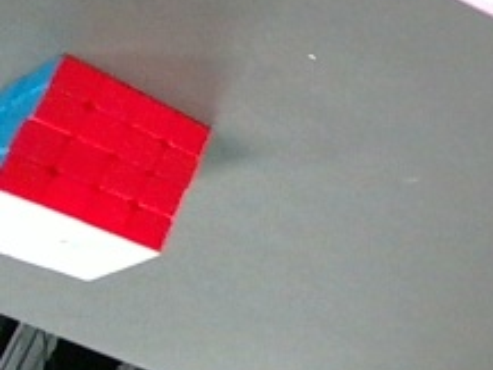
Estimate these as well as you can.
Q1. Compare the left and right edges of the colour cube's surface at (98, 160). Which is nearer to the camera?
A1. left

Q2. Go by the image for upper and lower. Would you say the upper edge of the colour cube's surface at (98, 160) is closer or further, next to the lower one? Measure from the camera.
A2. further

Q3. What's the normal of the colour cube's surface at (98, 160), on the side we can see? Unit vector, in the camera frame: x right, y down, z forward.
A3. (0.47, -0.23, -0.85)

